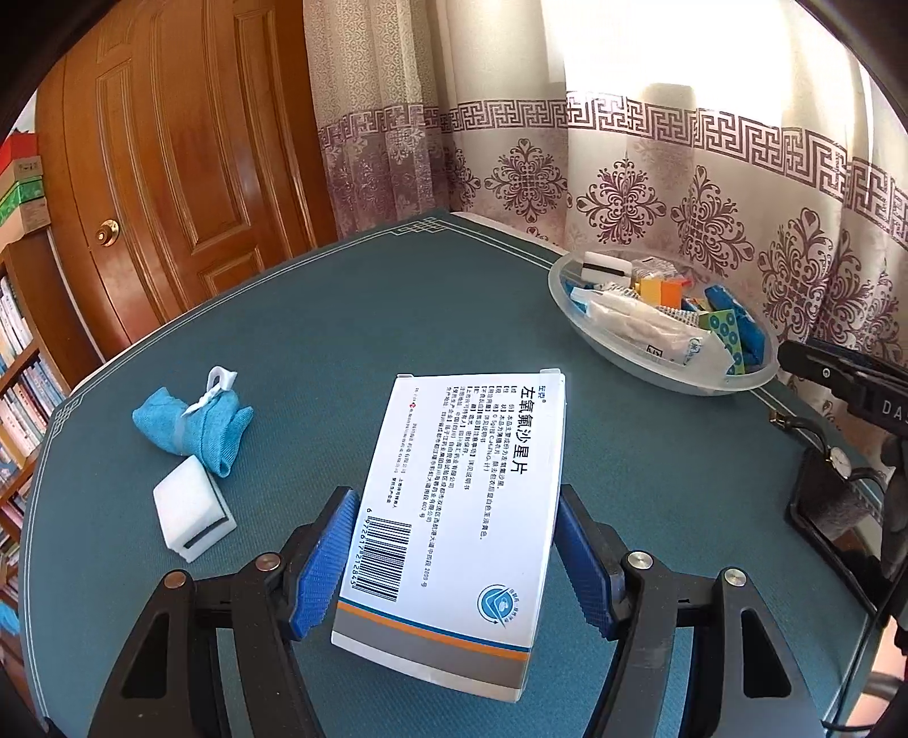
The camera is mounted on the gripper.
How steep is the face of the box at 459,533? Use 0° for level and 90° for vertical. 21°
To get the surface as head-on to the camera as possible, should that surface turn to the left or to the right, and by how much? Turn it 20° right
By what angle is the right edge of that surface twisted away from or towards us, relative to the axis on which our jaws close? 21° towards
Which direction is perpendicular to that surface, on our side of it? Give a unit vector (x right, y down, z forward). x=-0.35, y=-0.53, z=-0.77
